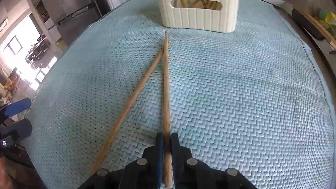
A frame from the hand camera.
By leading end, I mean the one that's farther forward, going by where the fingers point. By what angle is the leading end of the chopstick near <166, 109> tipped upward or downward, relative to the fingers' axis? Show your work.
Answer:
Ends: upper <165, 31>; lower <167, 188>
Axis, lower to upper (right, down, forward): [-0.02, -0.83, 0.55]
Fingers: [-0.01, -0.20, 0.98]
Result: upward by 45°
